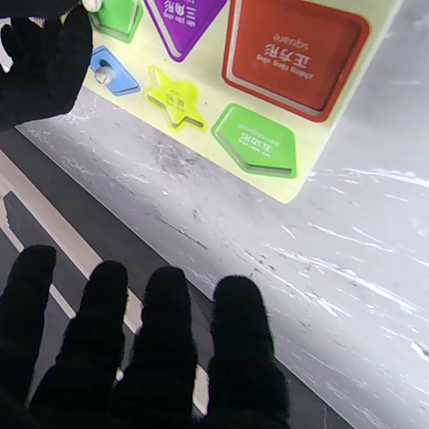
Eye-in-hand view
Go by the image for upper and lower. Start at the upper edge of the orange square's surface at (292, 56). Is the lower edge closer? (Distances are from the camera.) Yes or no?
no
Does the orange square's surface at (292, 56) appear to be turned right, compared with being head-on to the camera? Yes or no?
no
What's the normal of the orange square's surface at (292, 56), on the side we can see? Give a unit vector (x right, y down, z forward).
(-0.63, 0.67, -0.41)
